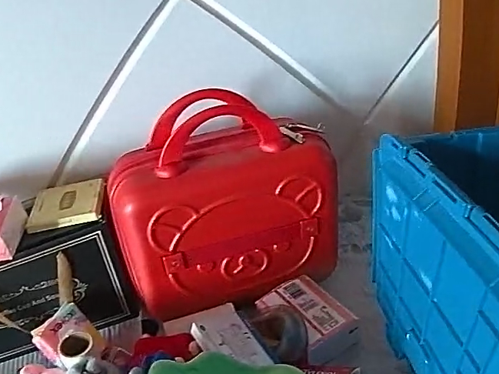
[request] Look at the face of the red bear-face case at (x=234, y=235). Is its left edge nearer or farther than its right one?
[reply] nearer
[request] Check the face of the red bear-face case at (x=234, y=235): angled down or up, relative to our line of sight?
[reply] down
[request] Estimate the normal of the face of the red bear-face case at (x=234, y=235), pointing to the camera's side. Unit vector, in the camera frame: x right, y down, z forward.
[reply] [0.28, 0.41, -0.87]
